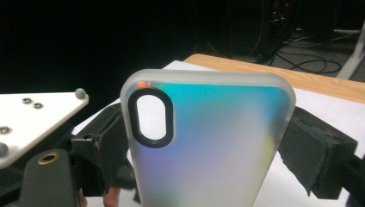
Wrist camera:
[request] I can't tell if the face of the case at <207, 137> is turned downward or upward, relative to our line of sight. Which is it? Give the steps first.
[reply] Normal (right, down, forward): (-0.01, 0.49, -0.87)
Result: down
